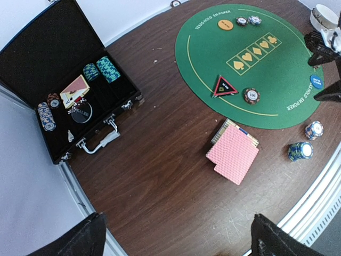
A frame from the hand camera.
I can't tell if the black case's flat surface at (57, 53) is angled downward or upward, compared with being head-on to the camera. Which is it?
Downward
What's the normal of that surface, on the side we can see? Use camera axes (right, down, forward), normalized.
x=0.56, y=0.63, z=-0.54
